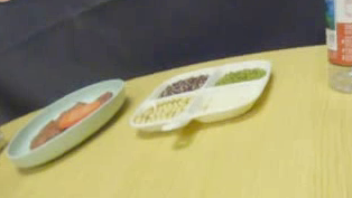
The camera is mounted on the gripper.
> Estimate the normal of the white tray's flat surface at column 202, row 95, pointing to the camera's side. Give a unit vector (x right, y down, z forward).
x=-0.30, y=-0.88, z=-0.36
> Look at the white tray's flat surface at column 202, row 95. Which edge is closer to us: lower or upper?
lower
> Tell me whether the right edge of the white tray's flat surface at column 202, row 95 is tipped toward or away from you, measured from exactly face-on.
toward
